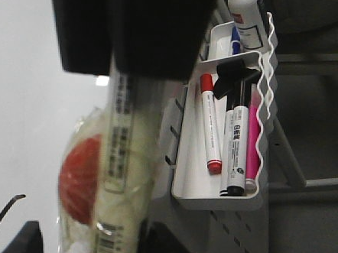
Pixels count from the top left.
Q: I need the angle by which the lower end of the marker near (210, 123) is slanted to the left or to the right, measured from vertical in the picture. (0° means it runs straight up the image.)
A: Right by 6°
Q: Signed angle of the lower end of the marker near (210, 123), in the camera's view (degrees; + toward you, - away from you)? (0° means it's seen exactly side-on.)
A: 41
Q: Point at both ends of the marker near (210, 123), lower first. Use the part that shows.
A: (215, 174) and (204, 73)
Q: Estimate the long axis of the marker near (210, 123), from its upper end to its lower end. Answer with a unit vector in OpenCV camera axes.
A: x=0.02, y=0.77, z=-0.64
